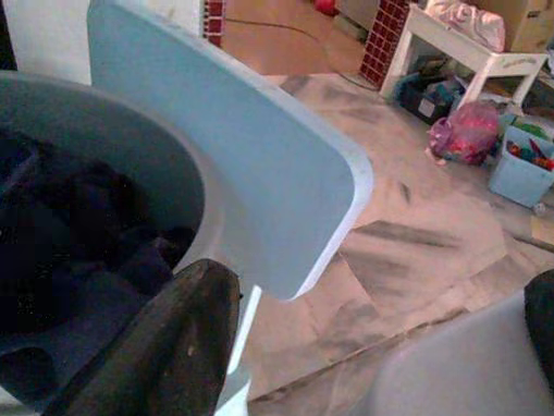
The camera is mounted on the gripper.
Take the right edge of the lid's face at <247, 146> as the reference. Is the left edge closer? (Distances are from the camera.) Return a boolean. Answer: False
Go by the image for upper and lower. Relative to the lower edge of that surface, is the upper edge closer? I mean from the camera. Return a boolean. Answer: True
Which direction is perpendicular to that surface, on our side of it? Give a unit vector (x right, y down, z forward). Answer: x=-0.64, y=0.23, z=-0.73
